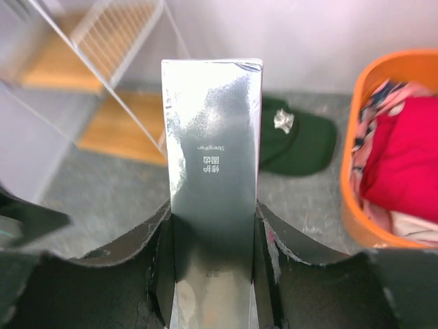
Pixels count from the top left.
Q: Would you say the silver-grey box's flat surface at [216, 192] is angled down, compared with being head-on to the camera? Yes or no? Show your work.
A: Normal (right, down, forward): (-0.04, 0.29, -0.95)
Result: Yes
